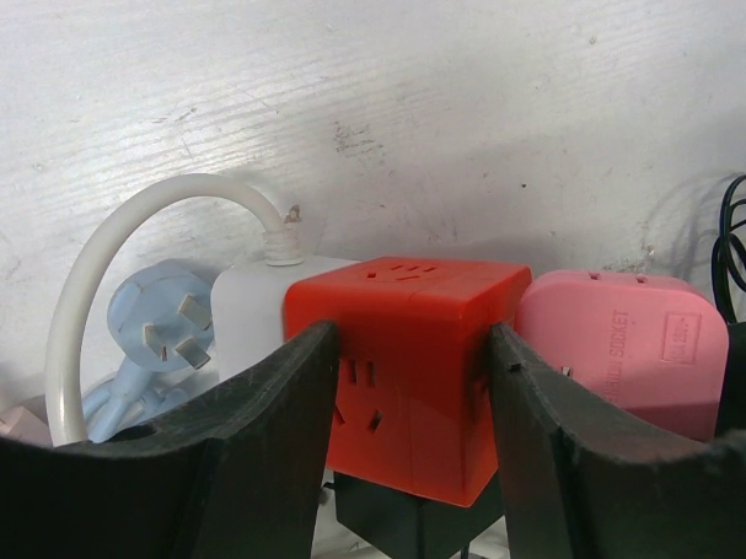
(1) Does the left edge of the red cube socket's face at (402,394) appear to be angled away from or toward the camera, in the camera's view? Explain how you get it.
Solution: Normal (right, down, forward): (-0.57, 0.19, -0.80)
Result: away
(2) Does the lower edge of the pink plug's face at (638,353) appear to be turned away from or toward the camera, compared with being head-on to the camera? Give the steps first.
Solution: Normal (right, down, forward): (-0.29, 0.21, -0.93)
Result: away
